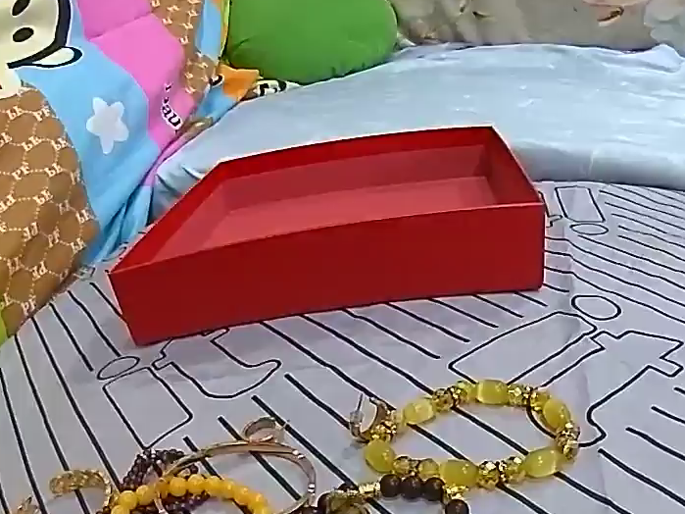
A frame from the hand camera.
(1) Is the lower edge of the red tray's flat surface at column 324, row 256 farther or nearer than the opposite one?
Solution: Farther
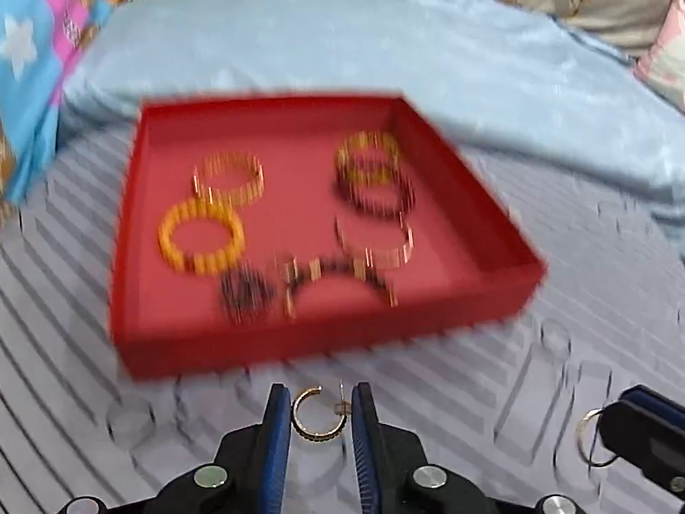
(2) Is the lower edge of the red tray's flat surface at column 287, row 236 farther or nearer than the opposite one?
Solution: Nearer
